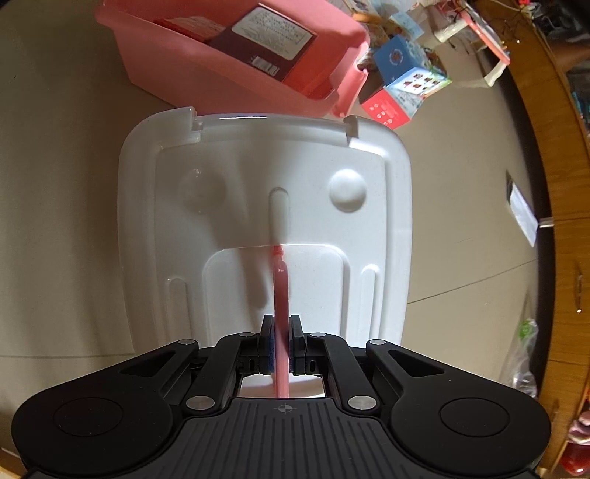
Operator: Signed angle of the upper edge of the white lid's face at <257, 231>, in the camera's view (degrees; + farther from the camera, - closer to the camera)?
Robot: -7
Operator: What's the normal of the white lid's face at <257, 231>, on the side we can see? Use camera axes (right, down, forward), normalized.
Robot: (0.25, 0.15, -0.96)
